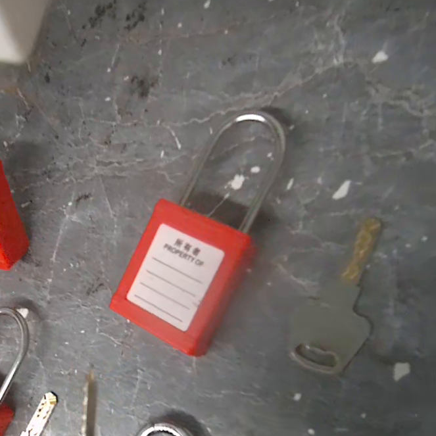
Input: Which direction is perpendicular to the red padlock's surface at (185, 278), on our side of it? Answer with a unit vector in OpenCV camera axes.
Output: x=-0.20, y=-0.29, z=-0.93
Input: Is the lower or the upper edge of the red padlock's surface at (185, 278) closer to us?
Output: Lower
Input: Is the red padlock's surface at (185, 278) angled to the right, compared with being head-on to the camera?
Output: No
